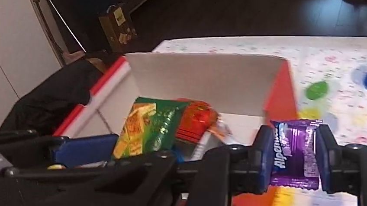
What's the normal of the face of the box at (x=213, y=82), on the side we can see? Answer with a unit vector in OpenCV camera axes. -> [-0.47, 0.62, -0.63]
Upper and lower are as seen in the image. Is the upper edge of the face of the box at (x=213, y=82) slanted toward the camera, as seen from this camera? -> Yep.
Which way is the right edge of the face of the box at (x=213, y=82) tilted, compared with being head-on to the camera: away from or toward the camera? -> Toward the camera.
